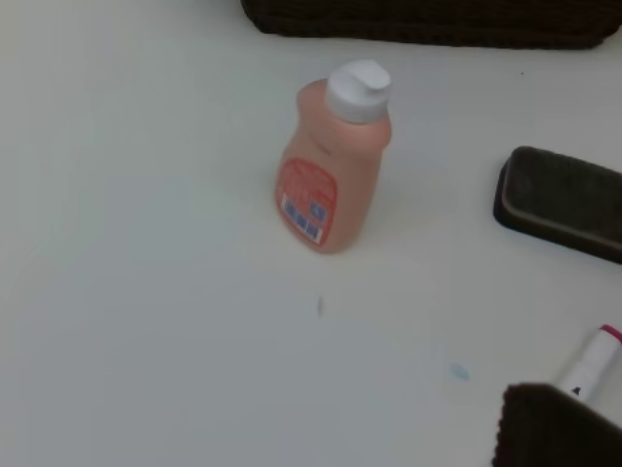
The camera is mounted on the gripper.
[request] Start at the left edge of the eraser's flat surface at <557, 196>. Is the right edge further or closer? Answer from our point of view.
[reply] Further.
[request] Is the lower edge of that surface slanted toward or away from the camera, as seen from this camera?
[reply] Toward the camera.
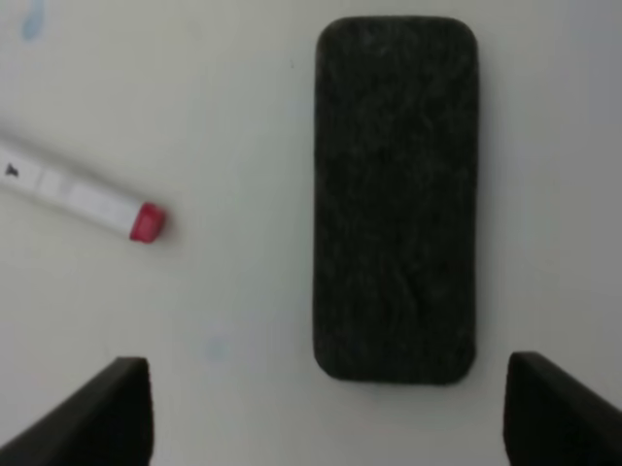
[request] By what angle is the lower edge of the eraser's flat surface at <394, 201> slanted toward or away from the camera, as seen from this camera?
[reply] 0°.
